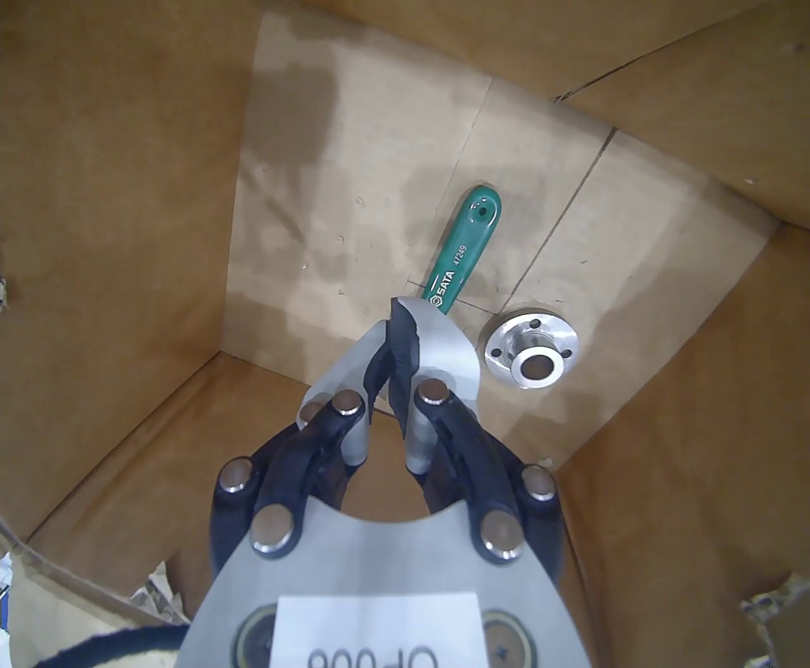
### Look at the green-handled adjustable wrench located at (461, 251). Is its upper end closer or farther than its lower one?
Closer

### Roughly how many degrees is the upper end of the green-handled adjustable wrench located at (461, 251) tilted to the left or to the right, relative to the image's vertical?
To the right by 25°

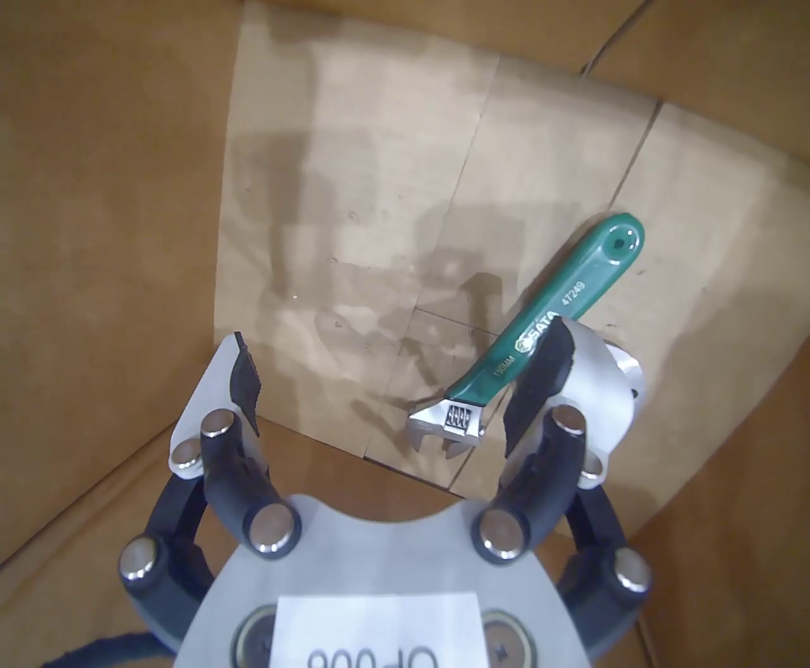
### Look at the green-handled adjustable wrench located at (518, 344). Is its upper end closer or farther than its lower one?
Closer

